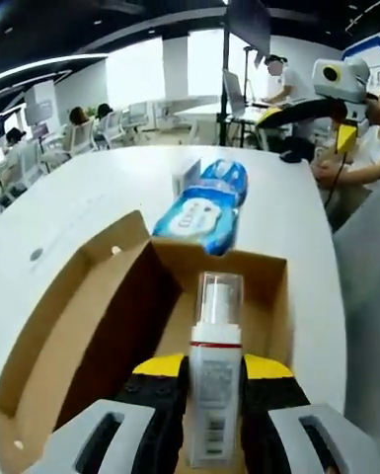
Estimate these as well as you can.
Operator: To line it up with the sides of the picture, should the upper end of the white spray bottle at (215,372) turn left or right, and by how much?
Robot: turn it left by 6 degrees
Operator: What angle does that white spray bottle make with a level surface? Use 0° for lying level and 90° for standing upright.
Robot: 19 degrees
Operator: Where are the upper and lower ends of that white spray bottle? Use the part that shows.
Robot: (223,272) and (204,468)
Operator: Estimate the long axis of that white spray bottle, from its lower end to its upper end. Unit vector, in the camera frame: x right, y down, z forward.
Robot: x=0.14, y=-0.86, z=0.49
